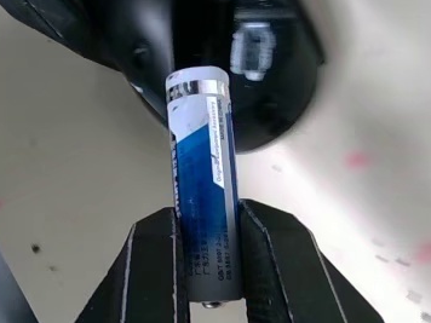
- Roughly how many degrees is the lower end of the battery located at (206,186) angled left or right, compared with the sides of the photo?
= 5° right
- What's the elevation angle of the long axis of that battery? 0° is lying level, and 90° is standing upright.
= 7°
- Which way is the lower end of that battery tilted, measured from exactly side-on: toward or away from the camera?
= toward the camera
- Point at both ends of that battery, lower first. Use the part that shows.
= (215,305) and (195,66)
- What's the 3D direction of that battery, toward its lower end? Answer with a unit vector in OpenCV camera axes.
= (0.09, 0.97, -0.25)
